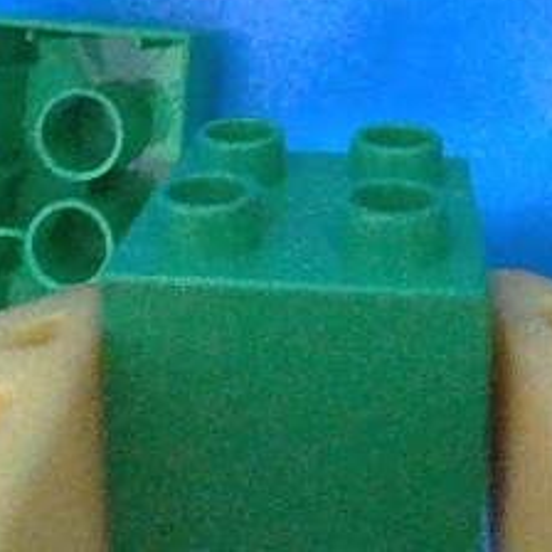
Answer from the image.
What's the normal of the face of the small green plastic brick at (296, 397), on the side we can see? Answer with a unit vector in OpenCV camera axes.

[-0.08, 0.43, -0.90]

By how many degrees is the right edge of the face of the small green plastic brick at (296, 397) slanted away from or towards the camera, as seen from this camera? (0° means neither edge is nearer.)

towards the camera by 4 degrees

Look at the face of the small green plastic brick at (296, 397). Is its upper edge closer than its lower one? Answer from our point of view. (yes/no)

yes

